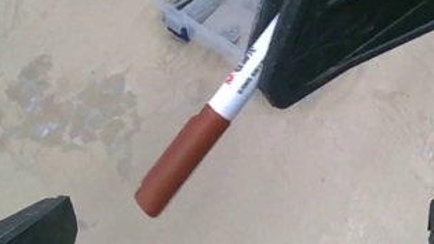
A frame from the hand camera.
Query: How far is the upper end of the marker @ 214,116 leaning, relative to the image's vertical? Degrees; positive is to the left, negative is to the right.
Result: -37
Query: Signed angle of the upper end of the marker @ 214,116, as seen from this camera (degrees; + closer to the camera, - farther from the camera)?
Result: 8
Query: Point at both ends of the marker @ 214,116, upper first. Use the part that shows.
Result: 284,23 and 142,210
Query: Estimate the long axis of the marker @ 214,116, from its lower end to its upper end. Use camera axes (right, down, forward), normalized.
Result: [0.60, -0.79, -0.14]
